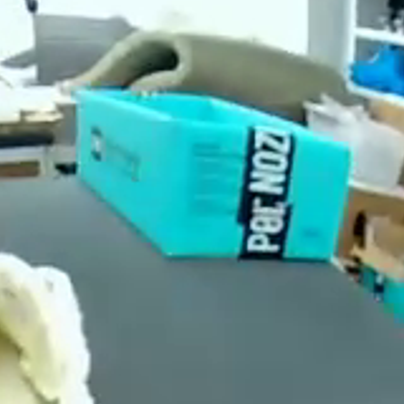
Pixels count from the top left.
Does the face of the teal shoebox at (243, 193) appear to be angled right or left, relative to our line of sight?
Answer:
right
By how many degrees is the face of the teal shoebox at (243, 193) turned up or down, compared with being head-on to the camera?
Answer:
down by 19°
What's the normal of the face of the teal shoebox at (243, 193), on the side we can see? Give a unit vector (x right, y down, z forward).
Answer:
x=0.43, y=0.29, z=-0.85
